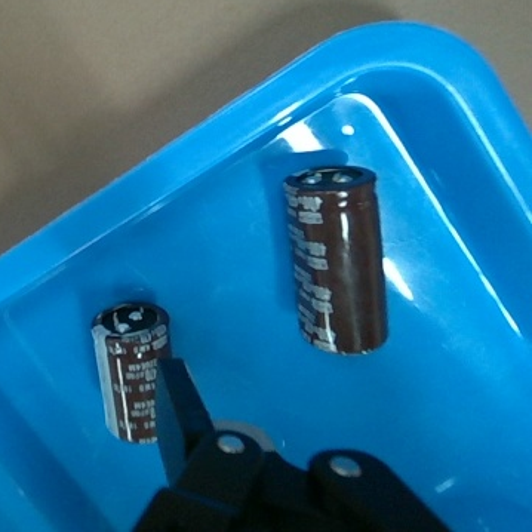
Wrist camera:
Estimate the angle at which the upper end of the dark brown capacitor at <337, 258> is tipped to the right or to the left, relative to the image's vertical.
5° to the left
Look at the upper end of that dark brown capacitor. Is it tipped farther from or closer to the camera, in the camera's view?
closer to the camera
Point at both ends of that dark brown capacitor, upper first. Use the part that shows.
<328, 167> and <345, 353>
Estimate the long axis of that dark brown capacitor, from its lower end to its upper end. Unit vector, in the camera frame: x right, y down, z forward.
x=-0.09, y=-0.89, z=-0.44
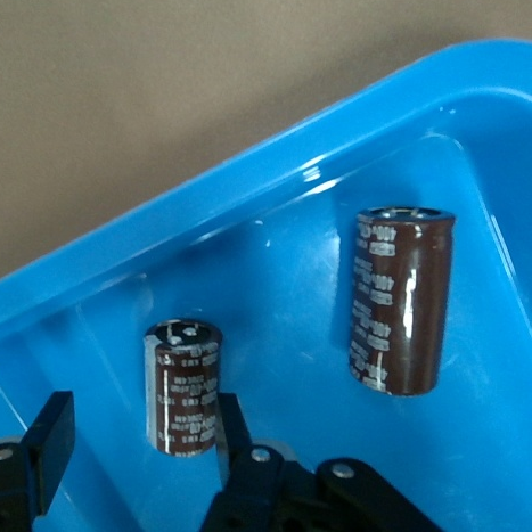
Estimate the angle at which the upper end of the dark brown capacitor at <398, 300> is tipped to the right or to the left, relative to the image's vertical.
4° to the right
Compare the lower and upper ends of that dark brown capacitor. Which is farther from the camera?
the lower end
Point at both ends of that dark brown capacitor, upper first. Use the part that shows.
<405, 207> and <391, 394>
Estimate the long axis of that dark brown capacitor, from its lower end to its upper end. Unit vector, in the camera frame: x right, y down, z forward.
x=-0.01, y=-0.96, z=-0.29
